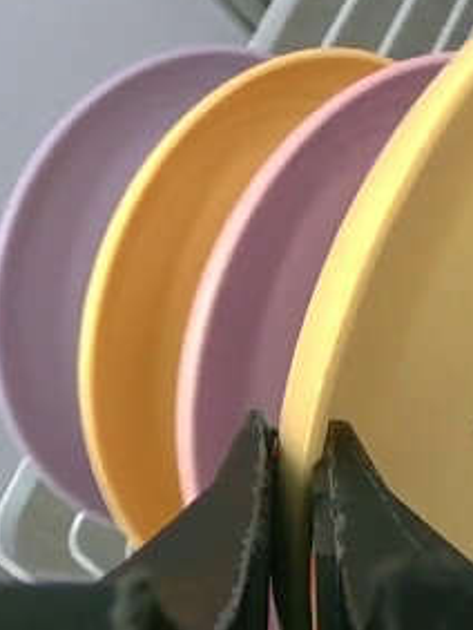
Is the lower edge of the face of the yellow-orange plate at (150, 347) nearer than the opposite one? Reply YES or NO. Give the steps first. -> Normal (right, down, forward): [0.63, 0.11, -0.77]
Result: NO
